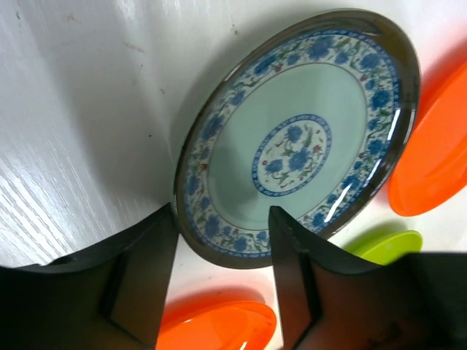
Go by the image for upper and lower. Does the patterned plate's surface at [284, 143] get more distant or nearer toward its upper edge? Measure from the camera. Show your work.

Normal (right, down, forward): [0.41, 0.55, -0.73]
Result: nearer

